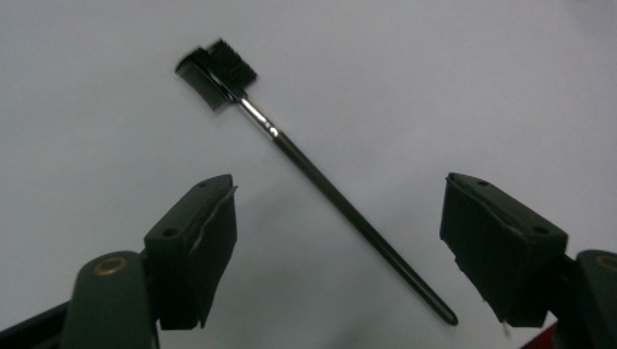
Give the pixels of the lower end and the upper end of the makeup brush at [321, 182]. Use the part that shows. [456, 323] and [194, 48]
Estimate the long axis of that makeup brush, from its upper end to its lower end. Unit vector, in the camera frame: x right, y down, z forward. x=0.69, y=0.72, z=0.03
